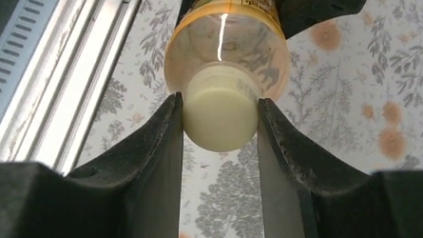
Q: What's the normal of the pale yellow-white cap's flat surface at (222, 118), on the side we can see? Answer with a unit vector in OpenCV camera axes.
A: x=-0.04, y=0.54, z=-0.84
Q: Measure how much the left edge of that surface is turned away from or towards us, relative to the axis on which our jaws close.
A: 0 degrees
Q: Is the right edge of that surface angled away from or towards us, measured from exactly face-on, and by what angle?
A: 1 degree towards us
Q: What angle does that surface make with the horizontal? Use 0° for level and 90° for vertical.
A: 42 degrees
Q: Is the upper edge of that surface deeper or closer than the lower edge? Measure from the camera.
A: closer
